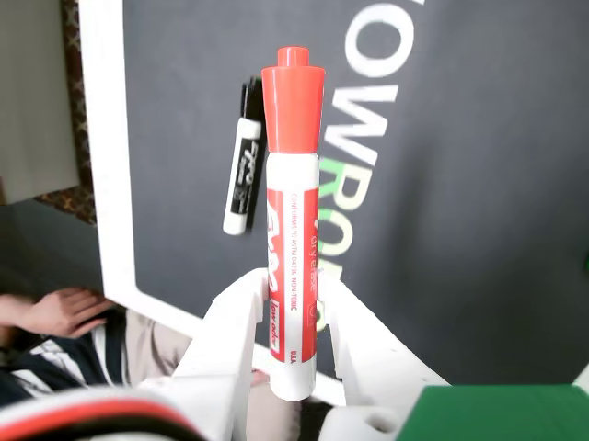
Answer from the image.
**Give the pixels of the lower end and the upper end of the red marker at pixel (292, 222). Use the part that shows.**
(290, 400) and (295, 47)

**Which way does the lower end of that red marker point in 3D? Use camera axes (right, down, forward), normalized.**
x=-0.01, y=0.97, z=0.23

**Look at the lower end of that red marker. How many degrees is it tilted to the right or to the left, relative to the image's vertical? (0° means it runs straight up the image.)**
1° to the left

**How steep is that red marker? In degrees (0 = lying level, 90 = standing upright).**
6°

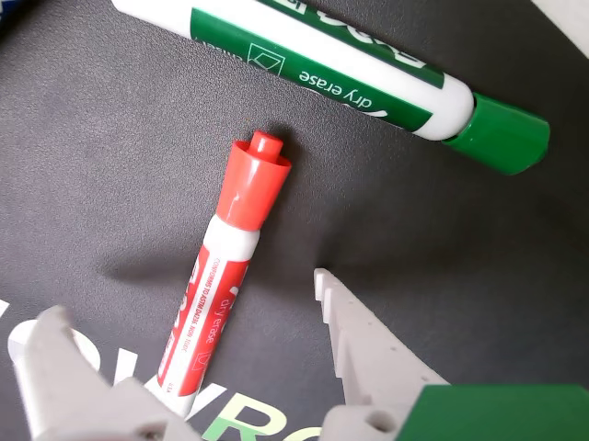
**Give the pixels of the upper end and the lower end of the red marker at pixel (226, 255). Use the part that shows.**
(271, 136) and (168, 413)

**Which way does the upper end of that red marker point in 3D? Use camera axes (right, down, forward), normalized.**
x=0.40, y=-0.88, z=-0.28

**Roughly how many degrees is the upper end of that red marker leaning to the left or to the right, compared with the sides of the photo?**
20° to the right

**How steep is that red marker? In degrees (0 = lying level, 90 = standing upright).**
1°

